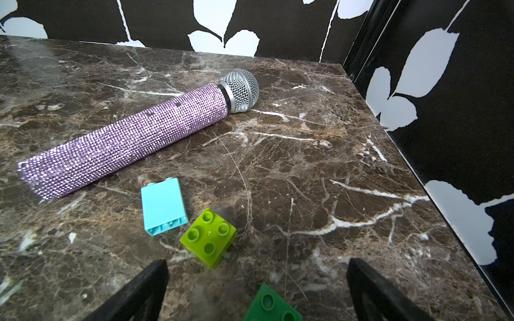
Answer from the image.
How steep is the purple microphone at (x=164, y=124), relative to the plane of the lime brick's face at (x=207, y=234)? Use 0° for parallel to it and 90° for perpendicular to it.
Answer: 3 degrees.
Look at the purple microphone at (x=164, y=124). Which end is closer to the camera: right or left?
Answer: The left end.
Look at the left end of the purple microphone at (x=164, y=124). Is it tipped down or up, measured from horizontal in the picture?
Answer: Down.
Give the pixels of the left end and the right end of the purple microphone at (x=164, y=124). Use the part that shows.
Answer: (x=28, y=187) and (x=257, y=82)
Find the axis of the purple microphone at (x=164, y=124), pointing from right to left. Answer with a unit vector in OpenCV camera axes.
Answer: (-0.76, 0.49, -0.43)
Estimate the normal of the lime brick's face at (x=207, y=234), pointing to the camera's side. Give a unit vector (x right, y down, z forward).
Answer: (0.14, -0.61, -0.78)
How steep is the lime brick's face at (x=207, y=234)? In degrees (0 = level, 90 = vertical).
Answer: 0 degrees.
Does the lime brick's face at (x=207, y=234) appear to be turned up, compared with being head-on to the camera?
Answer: Yes.
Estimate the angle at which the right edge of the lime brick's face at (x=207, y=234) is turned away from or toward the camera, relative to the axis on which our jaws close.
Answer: 7 degrees away from the camera.
